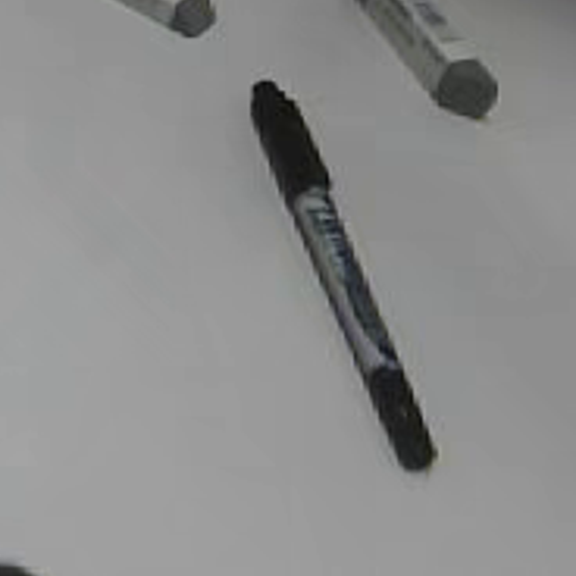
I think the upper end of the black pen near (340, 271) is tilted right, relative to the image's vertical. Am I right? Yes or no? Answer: no
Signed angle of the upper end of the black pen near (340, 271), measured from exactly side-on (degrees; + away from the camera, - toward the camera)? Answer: 35
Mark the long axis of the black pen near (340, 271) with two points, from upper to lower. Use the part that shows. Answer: (261, 81) and (423, 469)
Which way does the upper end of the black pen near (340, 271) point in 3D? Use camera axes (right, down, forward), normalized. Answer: (-0.27, -0.78, 0.56)
